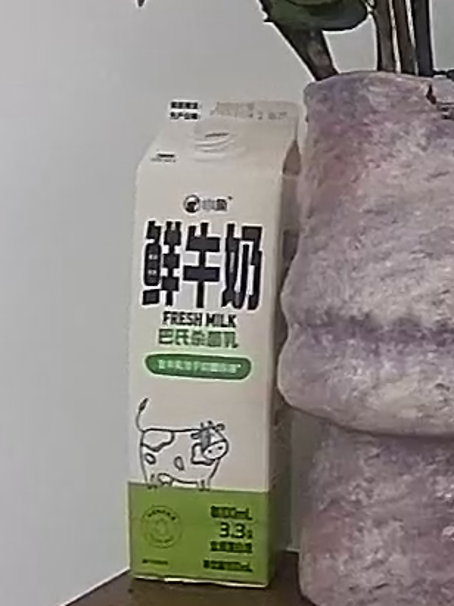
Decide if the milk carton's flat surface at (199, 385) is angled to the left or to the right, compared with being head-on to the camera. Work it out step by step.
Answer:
Normal (right, down, forward): x=-0.24, y=0.07, z=-0.97
Result: left
